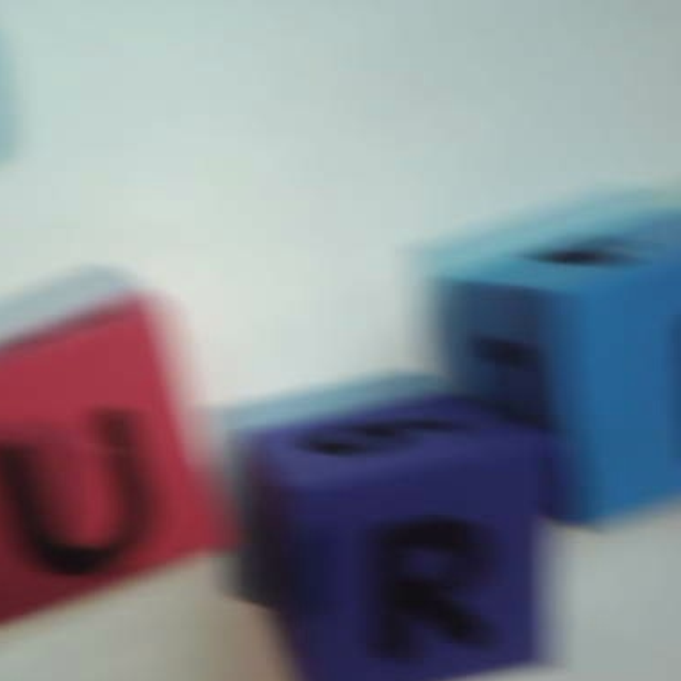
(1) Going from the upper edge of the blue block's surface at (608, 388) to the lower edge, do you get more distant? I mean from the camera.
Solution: yes
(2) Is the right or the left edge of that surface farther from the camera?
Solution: right
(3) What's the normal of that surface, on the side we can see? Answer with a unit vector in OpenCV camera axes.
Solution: (0.28, 0.14, -0.95)
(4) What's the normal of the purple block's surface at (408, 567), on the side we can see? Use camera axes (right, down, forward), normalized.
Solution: (0.31, 0.16, -0.94)
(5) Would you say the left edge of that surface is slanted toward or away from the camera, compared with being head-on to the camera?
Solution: toward
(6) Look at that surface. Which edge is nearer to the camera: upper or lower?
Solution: upper
